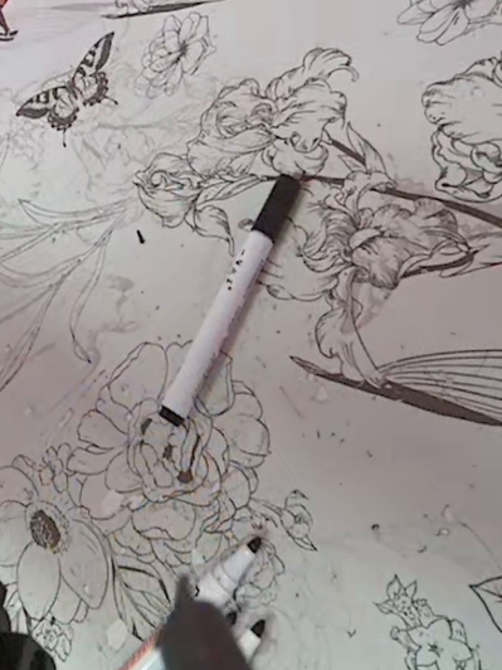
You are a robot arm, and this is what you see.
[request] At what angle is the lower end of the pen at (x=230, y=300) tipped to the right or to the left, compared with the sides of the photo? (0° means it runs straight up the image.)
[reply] to the left by 27°
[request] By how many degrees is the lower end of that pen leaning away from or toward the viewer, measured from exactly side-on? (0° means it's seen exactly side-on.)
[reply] toward the viewer by 12°
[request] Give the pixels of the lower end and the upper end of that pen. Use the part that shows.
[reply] (x=166, y=424) and (x=293, y=177)
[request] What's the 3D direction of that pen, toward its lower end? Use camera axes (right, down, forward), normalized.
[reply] (-0.47, 0.86, -0.18)
